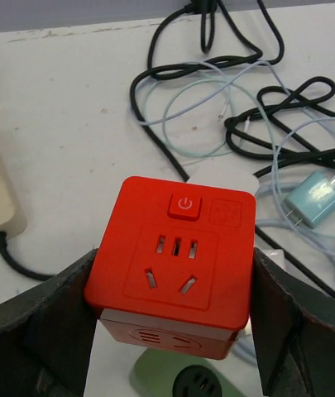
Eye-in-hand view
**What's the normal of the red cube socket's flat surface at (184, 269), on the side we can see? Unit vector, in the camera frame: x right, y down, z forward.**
(-0.06, -0.52, -0.85)

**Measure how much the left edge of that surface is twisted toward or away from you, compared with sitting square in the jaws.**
0°

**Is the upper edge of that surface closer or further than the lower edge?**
further

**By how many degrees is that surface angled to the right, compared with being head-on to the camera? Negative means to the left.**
-1

